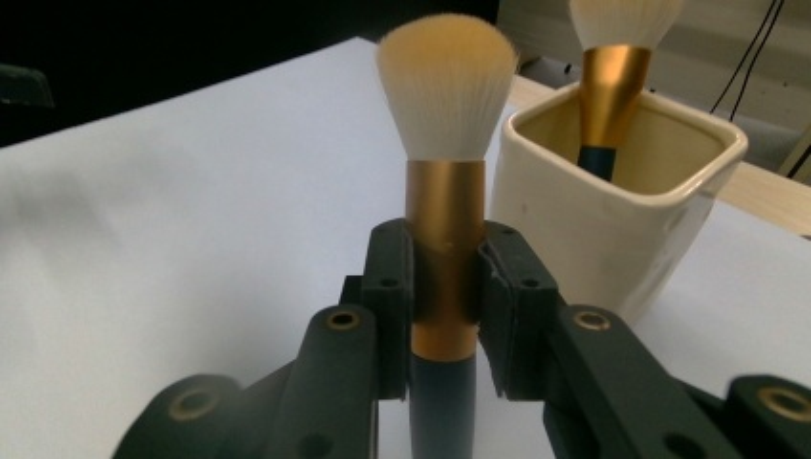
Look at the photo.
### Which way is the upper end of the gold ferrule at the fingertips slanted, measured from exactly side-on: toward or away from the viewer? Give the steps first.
Ends: upper (448, 161); lower (444, 361)
Axis, lower to upper (right, down, forward): [0.00, -0.99, -0.15]
Result: Toward the viewer

